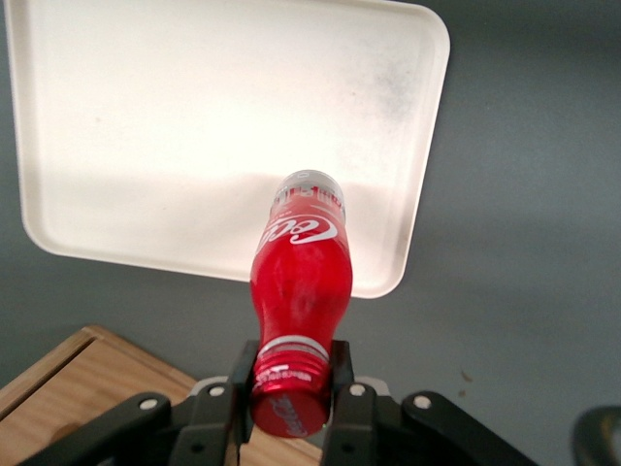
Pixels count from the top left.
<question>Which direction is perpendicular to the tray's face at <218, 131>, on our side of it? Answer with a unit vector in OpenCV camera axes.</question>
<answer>[-0.04, 0.27, -0.96]</answer>
